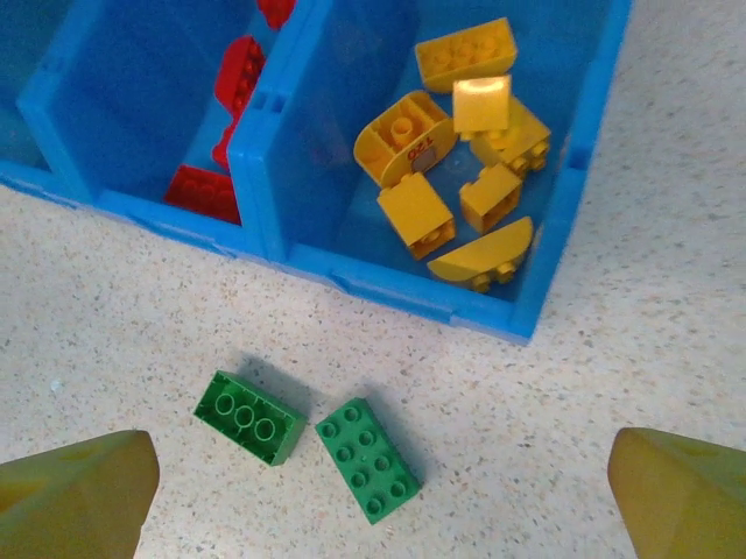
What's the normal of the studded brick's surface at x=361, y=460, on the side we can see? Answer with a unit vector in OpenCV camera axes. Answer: [-0.22, -0.30, -0.93]
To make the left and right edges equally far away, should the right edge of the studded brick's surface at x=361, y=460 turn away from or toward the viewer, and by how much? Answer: turn it 14 deg away from the viewer
